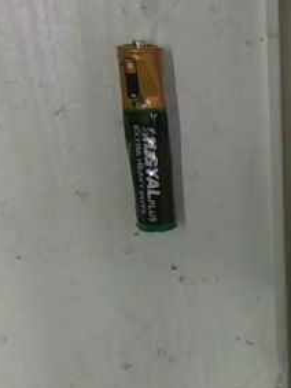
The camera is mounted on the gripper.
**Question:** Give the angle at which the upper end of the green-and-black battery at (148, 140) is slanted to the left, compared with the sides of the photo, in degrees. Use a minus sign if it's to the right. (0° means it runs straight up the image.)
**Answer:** 7

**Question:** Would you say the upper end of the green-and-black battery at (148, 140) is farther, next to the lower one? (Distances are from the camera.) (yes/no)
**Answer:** no

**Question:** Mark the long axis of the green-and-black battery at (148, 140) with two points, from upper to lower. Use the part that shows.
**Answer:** (136, 41) and (160, 231)

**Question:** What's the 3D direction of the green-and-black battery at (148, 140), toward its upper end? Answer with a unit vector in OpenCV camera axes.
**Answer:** x=-0.10, y=-0.96, z=-0.24

